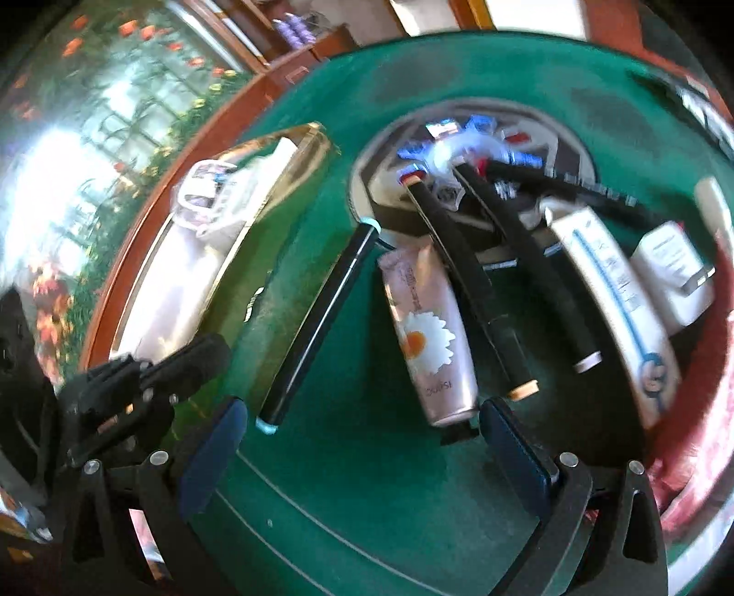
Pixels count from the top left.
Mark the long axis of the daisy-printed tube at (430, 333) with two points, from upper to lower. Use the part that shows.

(402, 244) and (453, 423)

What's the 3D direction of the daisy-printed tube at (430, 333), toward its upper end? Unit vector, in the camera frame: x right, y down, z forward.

(-0.12, -0.76, 0.64)

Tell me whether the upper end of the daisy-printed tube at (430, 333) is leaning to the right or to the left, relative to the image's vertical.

left

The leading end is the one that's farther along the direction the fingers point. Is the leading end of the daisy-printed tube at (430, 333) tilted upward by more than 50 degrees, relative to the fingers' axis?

nope

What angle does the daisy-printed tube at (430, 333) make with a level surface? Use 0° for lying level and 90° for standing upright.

10 degrees

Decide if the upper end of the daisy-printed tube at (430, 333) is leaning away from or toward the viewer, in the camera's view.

away

